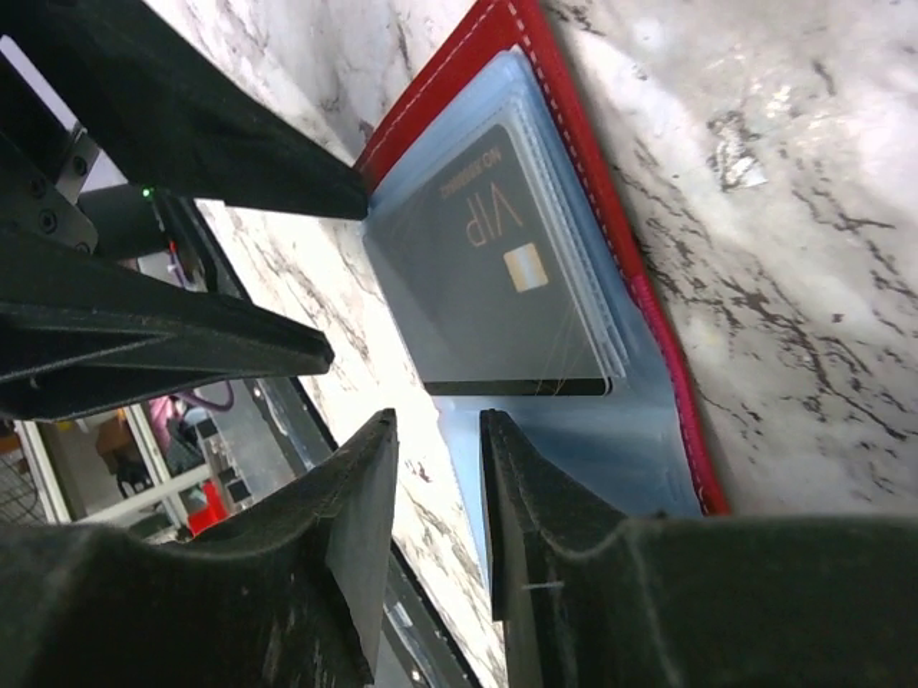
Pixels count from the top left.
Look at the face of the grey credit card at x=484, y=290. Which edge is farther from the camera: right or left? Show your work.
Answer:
Normal (right, down, forward): x=-0.80, y=0.38, z=-0.47
Result: left
